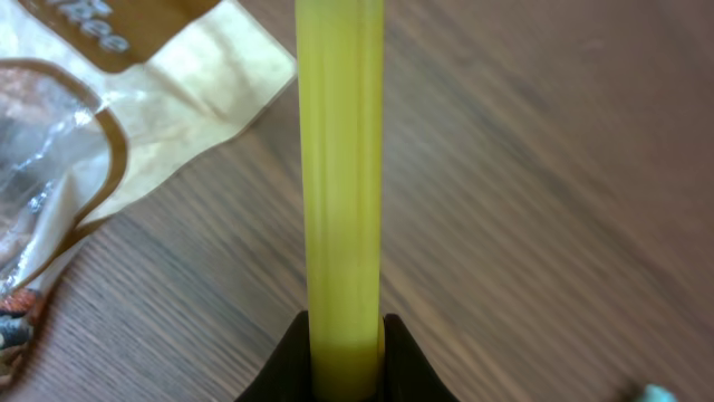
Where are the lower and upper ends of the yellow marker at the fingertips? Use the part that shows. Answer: <344, 400> and <342, 0>
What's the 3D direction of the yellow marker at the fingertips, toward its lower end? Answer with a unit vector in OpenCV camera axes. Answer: x=0.00, y=0.98, z=0.22
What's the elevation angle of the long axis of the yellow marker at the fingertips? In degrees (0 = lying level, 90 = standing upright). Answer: 6 deg.
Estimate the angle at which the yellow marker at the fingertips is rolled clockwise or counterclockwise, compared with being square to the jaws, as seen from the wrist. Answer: 0 deg.
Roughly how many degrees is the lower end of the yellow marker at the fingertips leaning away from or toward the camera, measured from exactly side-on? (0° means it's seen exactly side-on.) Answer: Away by 16 deg.
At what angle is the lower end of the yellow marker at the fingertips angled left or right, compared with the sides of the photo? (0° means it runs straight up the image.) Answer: 0 deg.
